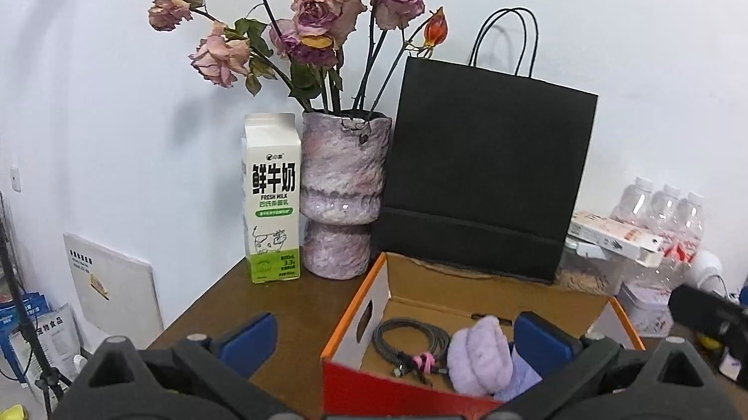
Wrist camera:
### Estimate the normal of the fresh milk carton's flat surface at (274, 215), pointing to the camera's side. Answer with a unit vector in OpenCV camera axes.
[0.42, 0.33, -0.85]

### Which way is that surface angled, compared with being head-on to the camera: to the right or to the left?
To the right

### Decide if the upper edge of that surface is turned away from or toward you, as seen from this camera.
Toward me

